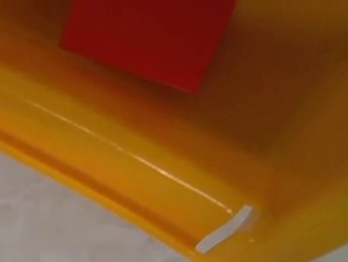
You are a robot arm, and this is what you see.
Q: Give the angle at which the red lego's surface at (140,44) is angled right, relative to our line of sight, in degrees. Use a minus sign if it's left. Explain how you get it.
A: Normal (right, down, forward): x=-0.06, y=0.13, z=-0.99
Result: -7
